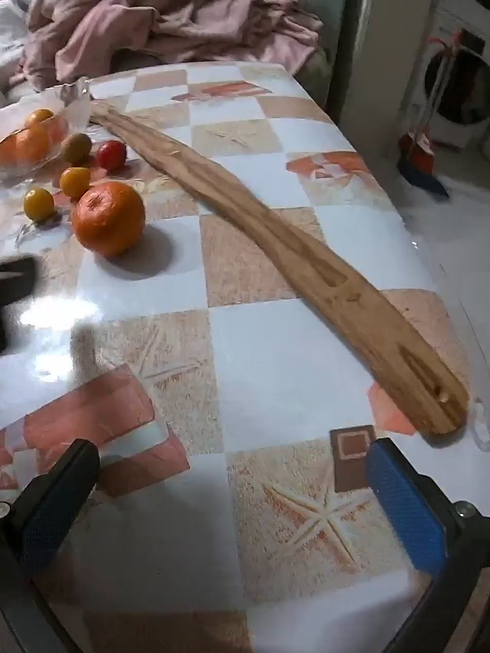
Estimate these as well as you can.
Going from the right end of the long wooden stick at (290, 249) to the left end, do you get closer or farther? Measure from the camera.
Farther.

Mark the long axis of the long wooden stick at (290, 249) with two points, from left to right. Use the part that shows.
(89, 107) and (459, 430)

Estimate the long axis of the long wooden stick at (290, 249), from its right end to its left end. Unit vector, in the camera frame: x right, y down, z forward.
x=-0.60, y=-0.69, z=0.40

